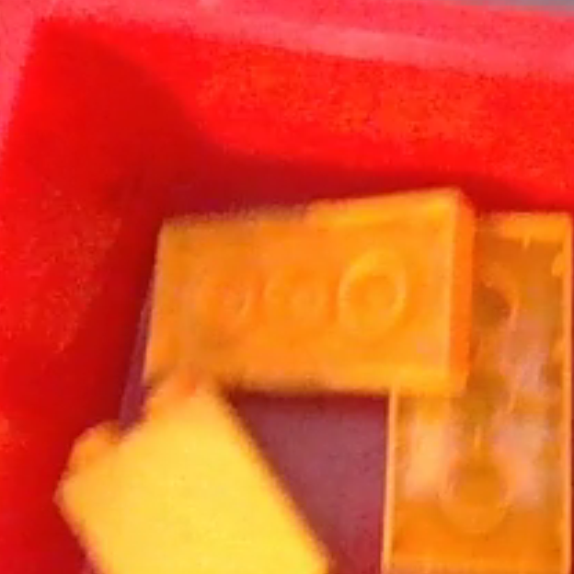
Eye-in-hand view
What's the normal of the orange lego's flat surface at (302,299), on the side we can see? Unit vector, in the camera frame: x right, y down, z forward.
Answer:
x=-0.48, y=-0.14, z=-0.87
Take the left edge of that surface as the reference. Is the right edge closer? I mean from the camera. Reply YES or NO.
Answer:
YES
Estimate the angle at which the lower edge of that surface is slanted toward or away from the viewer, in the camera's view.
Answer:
toward by 8 degrees
